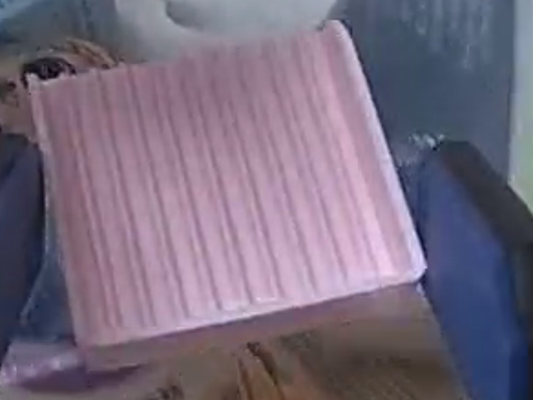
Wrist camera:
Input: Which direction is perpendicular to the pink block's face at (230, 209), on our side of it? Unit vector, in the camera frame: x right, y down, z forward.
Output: (-0.02, -0.39, -0.92)
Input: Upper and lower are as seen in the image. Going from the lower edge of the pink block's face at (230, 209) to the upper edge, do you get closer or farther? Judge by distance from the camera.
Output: Farther.
